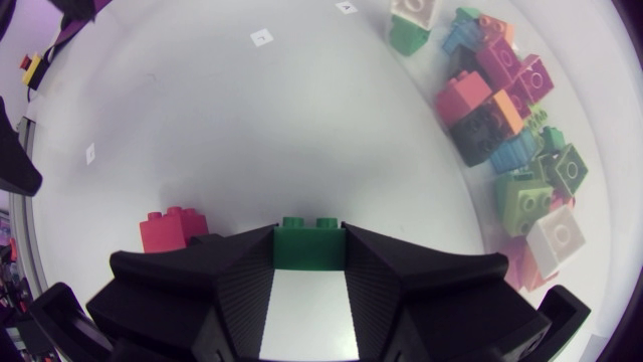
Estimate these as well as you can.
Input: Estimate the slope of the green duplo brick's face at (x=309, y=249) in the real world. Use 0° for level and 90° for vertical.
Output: 11°.
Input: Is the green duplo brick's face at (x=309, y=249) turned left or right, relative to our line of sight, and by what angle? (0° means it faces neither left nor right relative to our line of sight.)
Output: Left by 3°.
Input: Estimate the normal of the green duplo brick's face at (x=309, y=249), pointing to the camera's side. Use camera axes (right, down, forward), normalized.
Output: (0.01, 0.02, -1.00)
